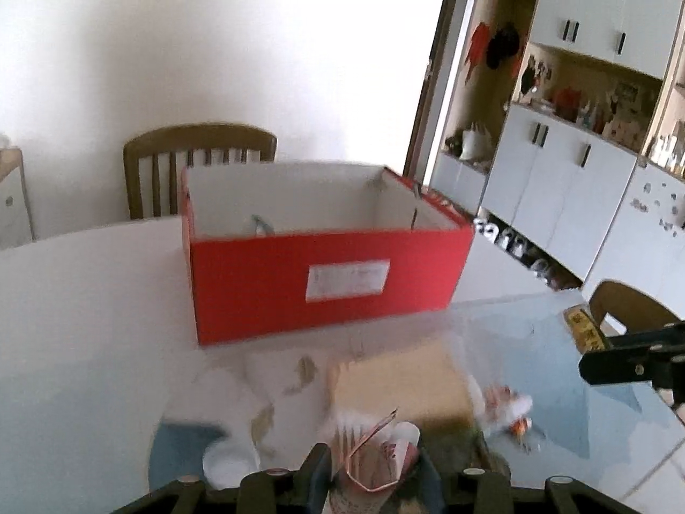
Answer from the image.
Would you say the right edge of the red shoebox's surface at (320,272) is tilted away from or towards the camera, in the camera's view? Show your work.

Normal (right, down, forward): x=0.36, y=0.53, z=-0.76
Result: away from the camera

